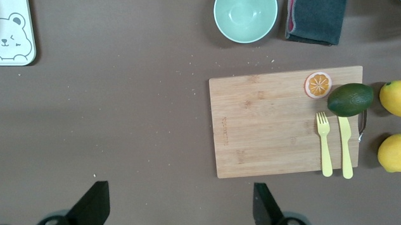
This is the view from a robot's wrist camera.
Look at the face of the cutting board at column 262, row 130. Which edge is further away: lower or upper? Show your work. Normal (right, down, forward): x=-0.02, y=0.27, z=-0.96
Result: Lower.
